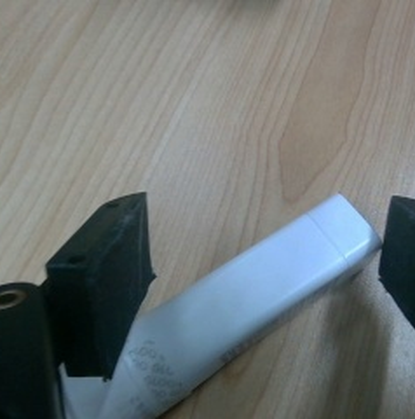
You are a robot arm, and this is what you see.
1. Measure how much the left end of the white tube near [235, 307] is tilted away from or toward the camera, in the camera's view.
5° toward
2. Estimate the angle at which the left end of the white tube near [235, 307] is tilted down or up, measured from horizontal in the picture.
36° down
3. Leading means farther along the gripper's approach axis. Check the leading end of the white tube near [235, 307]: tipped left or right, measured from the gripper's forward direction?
right
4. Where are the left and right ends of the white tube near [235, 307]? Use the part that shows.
[96, 409] and [360, 216]
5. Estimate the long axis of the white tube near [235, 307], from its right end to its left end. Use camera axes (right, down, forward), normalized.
(-0.83, 0.54, -0.16)
